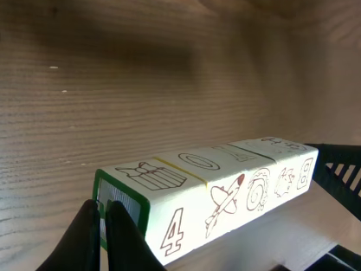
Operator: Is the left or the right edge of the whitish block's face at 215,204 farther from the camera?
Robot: Right
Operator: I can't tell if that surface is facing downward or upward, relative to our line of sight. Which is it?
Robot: Down
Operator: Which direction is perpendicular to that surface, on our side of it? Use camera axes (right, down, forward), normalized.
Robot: [0.75, 0.26, -0.61]
